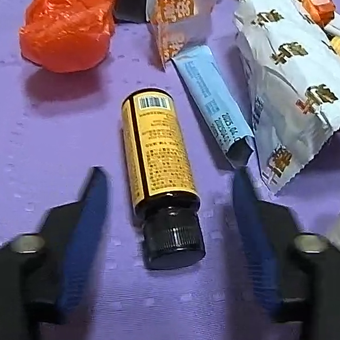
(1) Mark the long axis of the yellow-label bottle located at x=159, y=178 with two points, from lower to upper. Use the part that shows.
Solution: x=174, y=268 and x=146, y=88
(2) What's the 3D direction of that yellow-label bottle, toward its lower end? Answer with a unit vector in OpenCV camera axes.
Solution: [0.15, 0.86, -0.49]
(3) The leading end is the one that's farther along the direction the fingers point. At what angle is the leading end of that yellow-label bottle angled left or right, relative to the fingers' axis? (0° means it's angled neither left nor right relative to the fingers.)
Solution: Left by 10°.
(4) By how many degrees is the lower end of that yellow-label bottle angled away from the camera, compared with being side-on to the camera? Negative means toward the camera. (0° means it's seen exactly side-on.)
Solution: -30
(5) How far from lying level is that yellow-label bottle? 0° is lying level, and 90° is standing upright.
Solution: 5°.
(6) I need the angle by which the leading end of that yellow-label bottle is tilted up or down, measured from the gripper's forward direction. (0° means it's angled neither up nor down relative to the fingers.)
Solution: Up by 32°.
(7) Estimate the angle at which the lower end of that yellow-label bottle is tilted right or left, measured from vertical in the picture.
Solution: Right by 9°.
